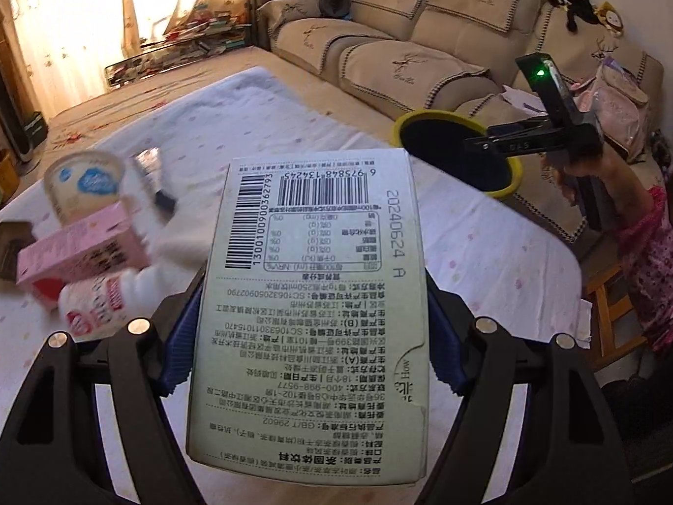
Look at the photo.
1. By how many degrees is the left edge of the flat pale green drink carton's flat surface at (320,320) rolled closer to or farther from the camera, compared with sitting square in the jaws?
farther by 10 degrees
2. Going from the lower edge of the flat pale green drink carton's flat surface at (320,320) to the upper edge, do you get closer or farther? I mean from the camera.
farther
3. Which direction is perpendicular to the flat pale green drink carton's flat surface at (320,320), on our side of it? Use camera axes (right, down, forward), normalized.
(-0.08, -0.46, -0.88)
